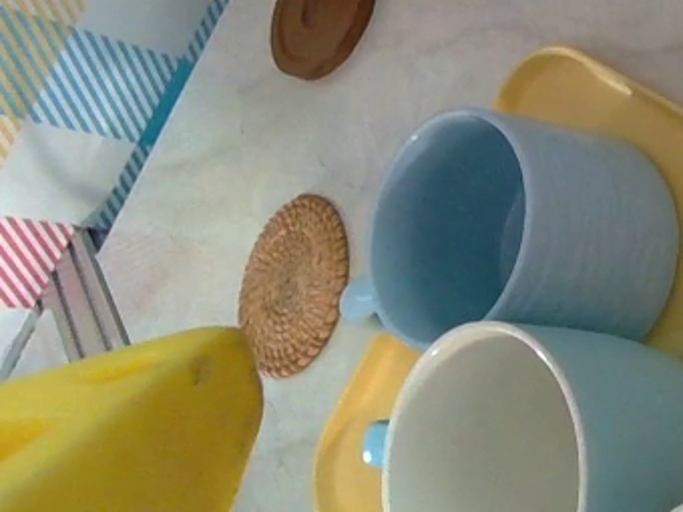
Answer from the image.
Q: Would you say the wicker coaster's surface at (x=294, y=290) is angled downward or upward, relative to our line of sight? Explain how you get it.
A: Normal (right, down, forward): [-0.81, -0.13, -0.57]
Result: Up
